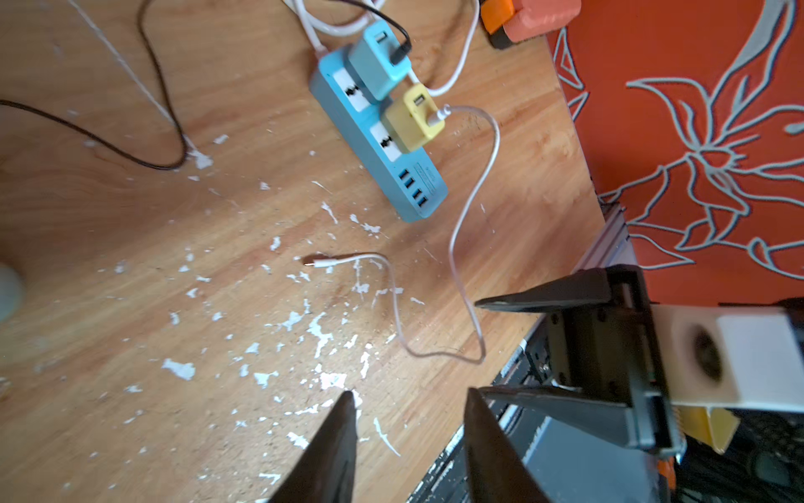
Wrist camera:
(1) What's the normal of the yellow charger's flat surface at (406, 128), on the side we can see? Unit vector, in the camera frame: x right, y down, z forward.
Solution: x=-0.62, y=0.68, z=-0.39
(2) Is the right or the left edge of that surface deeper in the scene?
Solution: left
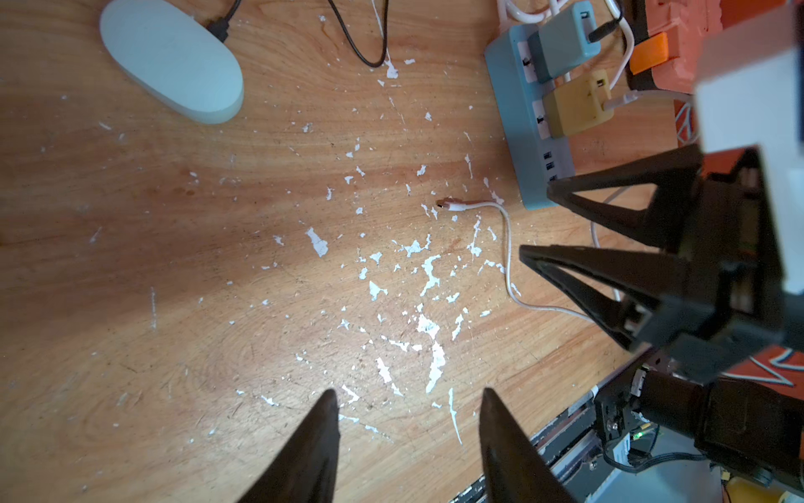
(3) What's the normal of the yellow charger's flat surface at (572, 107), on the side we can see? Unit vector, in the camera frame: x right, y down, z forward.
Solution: x=-0.80, y=0.39, z=-0.46
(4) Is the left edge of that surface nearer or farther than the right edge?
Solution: farther
